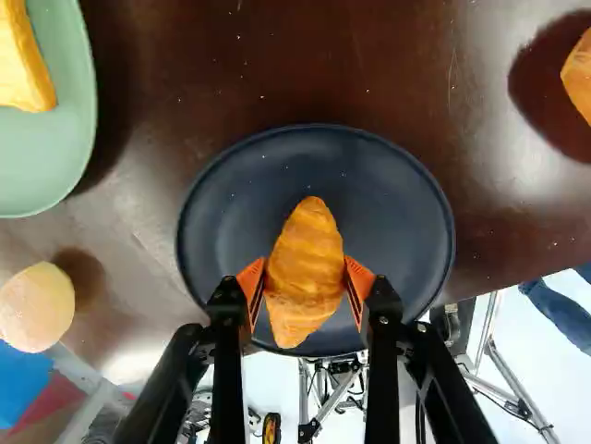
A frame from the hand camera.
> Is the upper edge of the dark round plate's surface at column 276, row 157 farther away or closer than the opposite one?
closer
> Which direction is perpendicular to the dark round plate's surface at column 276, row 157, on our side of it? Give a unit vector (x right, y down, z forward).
x=-0.05, y=0.44, z=-0.90
